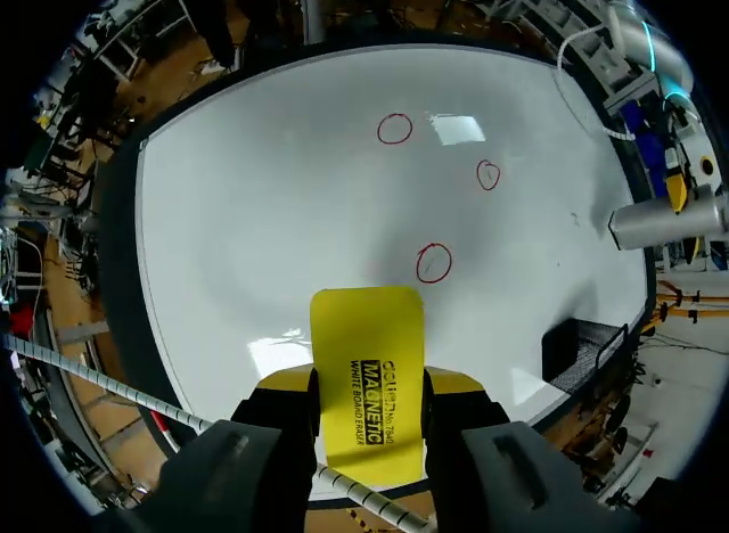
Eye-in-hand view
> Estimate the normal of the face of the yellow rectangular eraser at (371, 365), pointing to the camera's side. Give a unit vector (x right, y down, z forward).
[-0.04, -0.14, -0.99]
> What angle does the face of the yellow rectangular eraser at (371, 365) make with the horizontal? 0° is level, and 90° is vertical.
7°.
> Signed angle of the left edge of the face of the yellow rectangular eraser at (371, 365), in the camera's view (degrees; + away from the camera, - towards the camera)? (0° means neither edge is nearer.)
1
